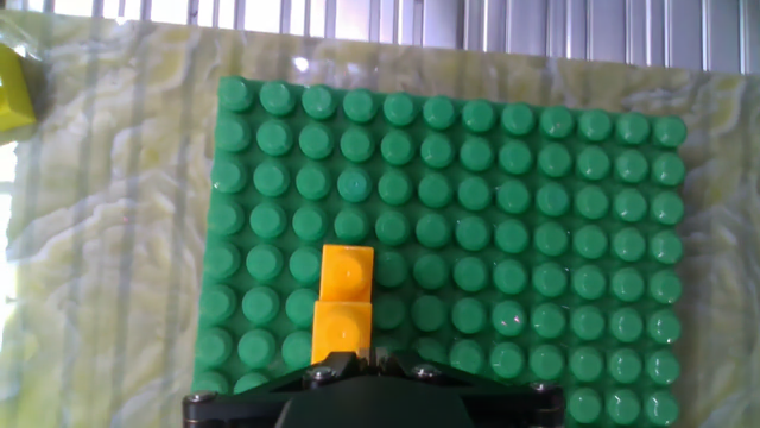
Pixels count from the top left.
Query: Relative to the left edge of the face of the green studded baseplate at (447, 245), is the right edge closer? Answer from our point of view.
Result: nope
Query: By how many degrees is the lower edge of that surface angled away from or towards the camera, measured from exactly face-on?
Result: towards the camera by 3°
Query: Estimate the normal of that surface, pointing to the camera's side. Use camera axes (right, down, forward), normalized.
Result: x=0.10, y=-0.10, z=-0.99
